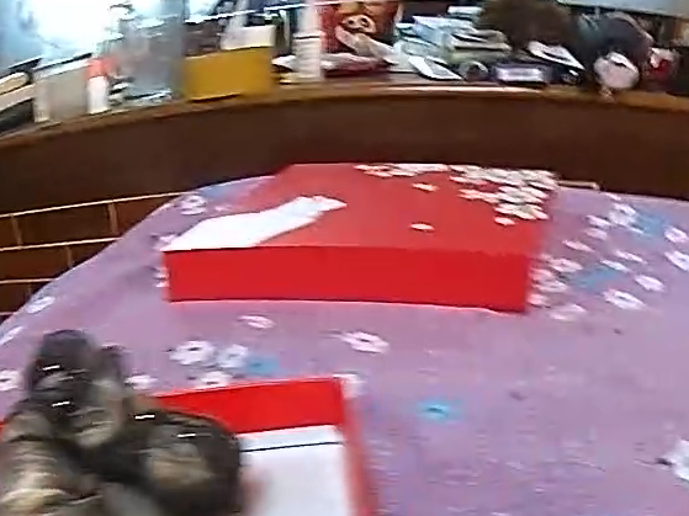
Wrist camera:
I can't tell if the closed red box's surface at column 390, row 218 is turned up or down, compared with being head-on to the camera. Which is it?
Up
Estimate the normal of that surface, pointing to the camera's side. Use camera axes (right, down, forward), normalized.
x=-0.05, y=-0.94, z=-0.33
